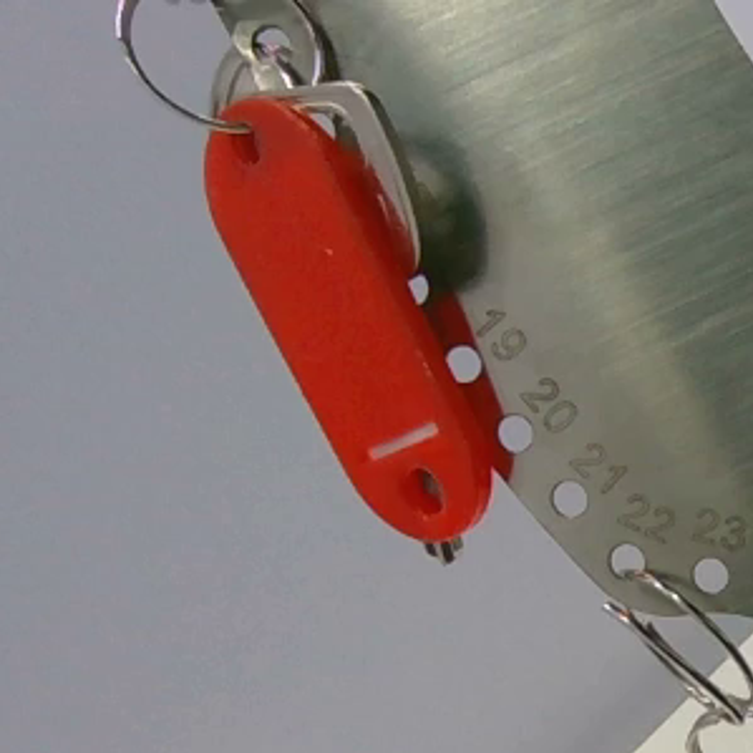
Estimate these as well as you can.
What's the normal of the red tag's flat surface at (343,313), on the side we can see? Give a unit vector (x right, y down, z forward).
x=-0.53, y=0.22, z=-0.82
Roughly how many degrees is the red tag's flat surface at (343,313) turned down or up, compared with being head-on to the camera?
Down by 12°.
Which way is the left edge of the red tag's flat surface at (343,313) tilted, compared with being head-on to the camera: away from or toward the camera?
Away from the camera.
